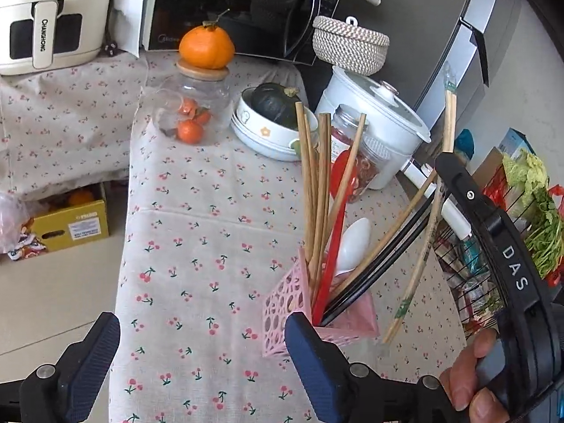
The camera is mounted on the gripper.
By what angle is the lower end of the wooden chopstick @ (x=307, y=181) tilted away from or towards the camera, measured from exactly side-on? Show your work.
Ends: lower (x=309, y=260); upper (x=298, y=102)
Axis, upper to lower (right, down, forward): (0.09, 0.84, 0.54)
Result: 29 deg away

